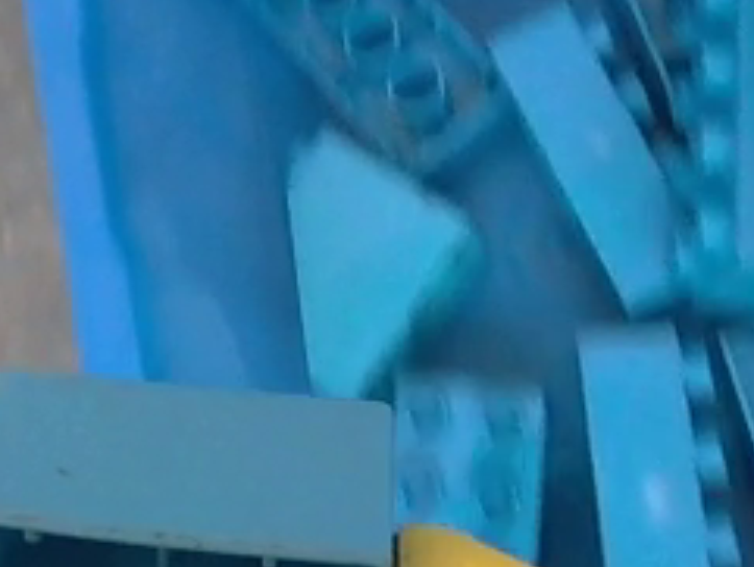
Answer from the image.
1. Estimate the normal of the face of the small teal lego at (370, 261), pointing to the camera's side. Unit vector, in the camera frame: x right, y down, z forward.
[-0.15, -0.14, -0.98]
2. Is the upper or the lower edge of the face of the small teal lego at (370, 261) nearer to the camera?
Lower
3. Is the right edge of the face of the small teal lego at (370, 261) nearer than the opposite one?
Yes
